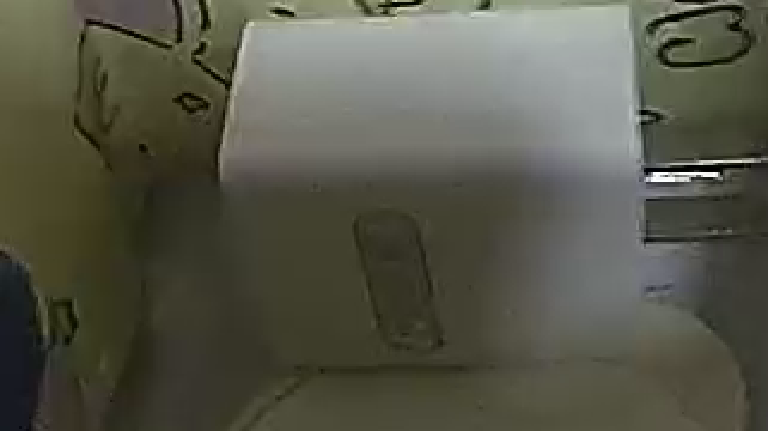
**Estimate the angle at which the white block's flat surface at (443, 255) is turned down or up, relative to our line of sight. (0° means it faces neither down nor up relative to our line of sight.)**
53° down

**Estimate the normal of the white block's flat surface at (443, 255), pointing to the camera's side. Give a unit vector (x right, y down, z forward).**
x=-0.01, y=0.78, z=-0.62

